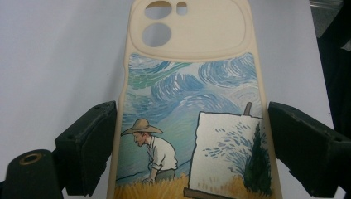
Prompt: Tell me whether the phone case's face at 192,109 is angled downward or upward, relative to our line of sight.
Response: up

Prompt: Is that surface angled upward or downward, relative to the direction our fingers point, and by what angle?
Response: up by 37 deg

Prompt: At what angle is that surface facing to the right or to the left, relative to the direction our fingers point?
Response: 0 deg

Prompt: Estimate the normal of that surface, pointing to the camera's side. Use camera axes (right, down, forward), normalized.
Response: [0.00, -0.33, -0.94]

